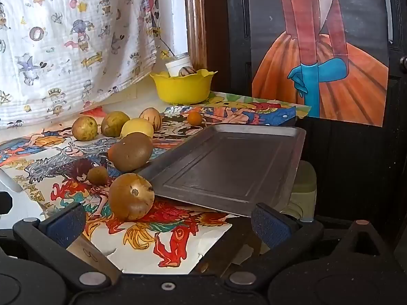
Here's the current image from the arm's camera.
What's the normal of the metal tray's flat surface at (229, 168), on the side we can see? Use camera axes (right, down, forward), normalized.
(-0.04, -0.93, -0.37)
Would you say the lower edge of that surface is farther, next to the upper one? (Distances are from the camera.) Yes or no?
no
